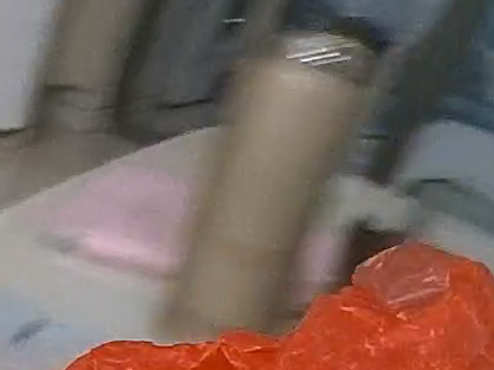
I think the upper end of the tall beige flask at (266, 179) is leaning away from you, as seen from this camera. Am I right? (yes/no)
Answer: no
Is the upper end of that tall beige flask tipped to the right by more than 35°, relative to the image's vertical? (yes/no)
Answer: no
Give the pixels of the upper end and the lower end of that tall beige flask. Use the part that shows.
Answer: (324, 28) and (218, 334)
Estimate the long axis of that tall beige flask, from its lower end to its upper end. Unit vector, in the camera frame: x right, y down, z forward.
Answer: [0.28, -0.93, -0.24]
